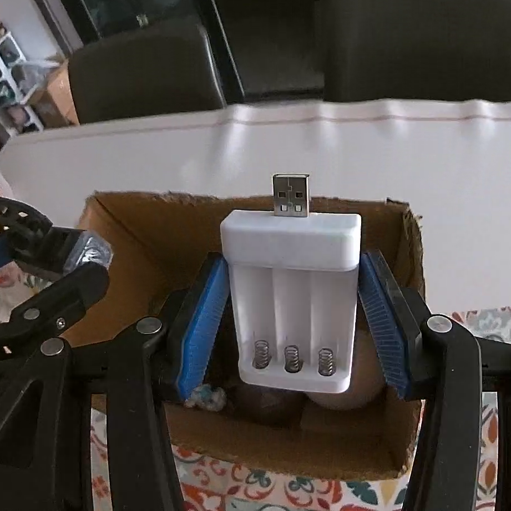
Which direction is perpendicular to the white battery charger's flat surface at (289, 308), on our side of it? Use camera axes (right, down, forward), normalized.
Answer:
[-0.23, 0.37, -0.90]
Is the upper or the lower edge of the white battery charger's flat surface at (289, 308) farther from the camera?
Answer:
lower
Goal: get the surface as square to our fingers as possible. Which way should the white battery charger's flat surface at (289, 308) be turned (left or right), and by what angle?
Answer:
turn it right by 7°
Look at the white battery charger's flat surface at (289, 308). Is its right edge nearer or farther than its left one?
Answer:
nearer
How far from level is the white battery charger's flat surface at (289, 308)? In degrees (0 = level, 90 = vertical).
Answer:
47°
